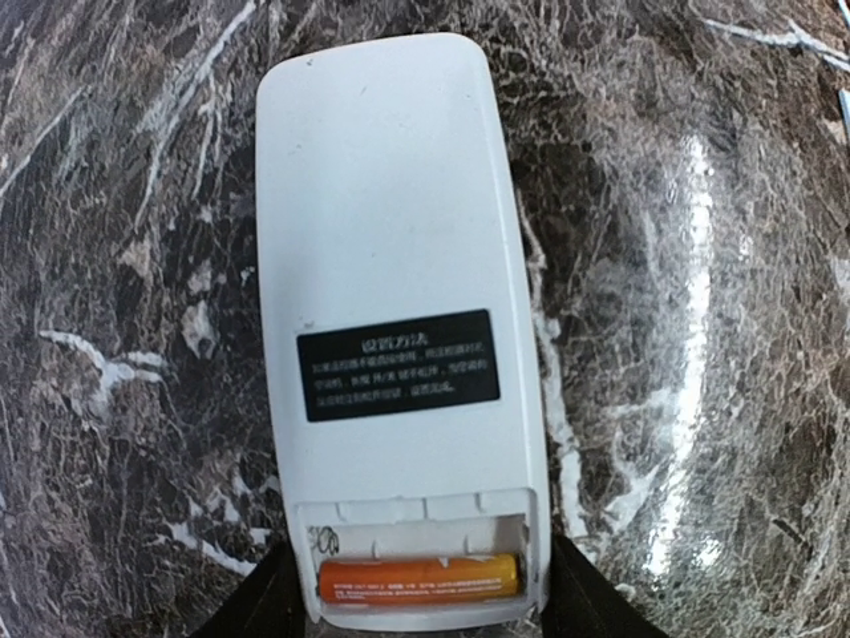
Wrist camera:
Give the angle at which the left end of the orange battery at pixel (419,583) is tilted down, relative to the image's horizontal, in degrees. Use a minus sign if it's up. 3
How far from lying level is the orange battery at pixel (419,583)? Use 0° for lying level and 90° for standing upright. 5°
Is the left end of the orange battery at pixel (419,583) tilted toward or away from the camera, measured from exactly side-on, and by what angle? 5° away from the camera
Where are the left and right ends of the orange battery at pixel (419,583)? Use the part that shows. (319,583) and (519,574)
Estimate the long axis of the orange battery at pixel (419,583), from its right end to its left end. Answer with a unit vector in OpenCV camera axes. x=-1.00, y=0.09, z=0.04
